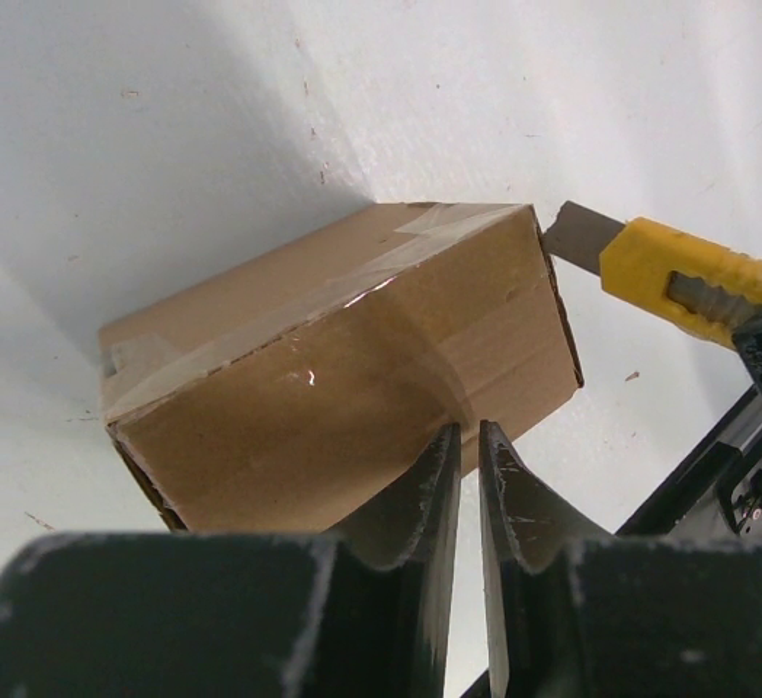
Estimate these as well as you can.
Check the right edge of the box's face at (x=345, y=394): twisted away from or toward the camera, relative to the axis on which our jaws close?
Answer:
away
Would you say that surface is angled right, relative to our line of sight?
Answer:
yep
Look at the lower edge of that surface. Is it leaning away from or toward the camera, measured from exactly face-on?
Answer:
away
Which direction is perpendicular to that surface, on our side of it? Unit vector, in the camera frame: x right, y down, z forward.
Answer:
[0.40, 0.20, -0.90]
